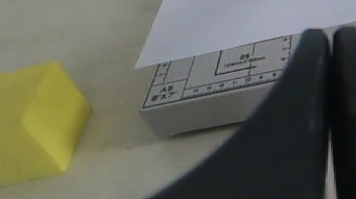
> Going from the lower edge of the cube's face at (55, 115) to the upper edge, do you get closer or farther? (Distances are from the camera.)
Farther
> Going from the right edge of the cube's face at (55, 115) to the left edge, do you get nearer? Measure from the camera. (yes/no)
Yes
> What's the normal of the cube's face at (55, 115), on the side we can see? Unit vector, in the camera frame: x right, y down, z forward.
[0.90, -0.16, -0.42]
